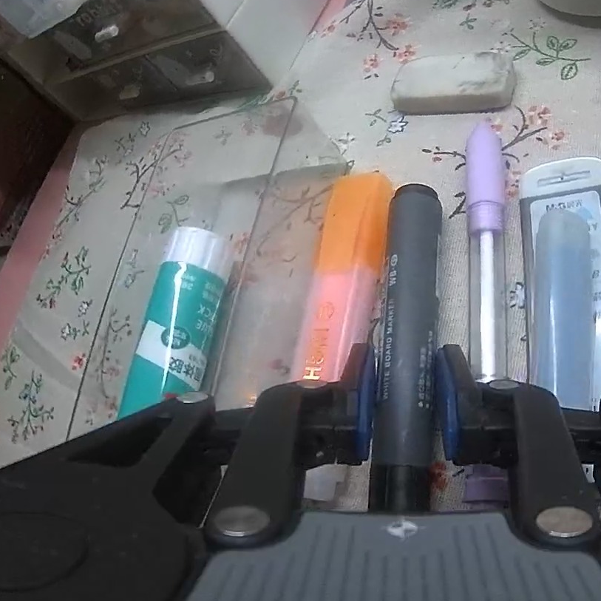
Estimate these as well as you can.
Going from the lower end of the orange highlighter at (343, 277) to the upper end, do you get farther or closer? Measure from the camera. farther
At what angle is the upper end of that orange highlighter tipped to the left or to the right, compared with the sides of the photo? 12° to the right
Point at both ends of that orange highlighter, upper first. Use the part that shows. (366, 169) and (321, 386)
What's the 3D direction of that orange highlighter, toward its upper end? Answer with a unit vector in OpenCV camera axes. x=0.22, y=-0.91, z=0.36
